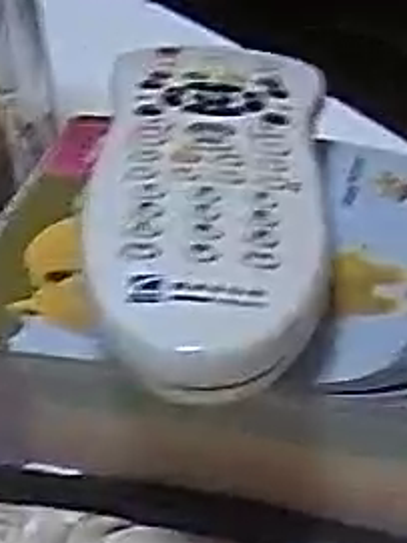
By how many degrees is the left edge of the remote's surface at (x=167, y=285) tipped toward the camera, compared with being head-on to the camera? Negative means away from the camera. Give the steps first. Normal (right, down, forward): x=0.01, y=-0.87, z=-0.49
Result: 0
